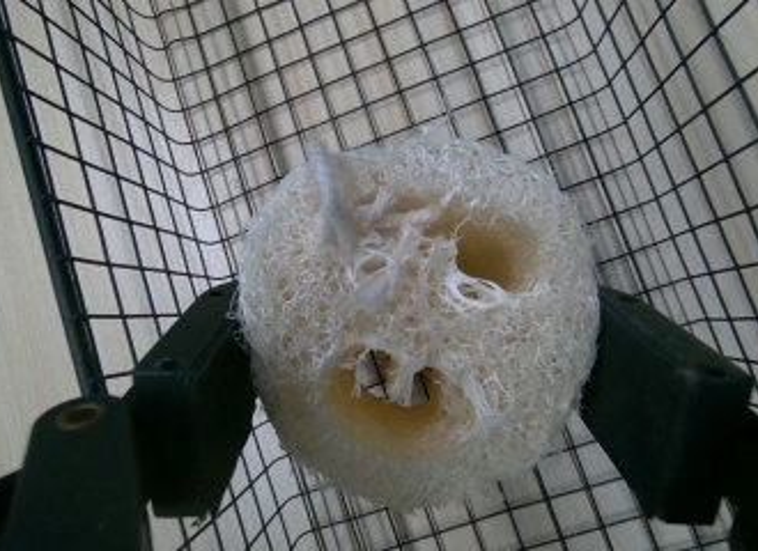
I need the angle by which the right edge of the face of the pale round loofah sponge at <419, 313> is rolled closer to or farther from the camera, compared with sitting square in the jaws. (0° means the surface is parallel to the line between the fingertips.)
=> 1° farther from the camera.
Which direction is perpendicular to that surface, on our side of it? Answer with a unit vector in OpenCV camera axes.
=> [0.05, -0.05, -1.00]
